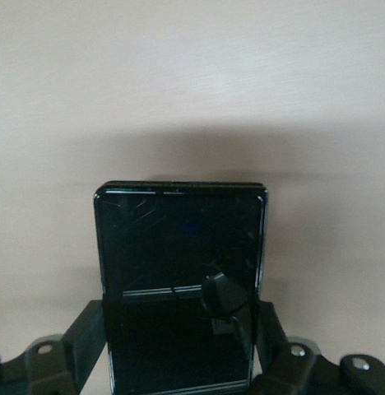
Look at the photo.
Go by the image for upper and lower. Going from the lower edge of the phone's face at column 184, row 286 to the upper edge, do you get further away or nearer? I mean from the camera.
Nearer.

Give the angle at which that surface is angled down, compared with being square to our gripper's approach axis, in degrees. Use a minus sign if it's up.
8

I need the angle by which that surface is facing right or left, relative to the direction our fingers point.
Right by 2°.

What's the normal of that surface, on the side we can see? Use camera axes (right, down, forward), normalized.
[0.01, 0.25, -0.97]

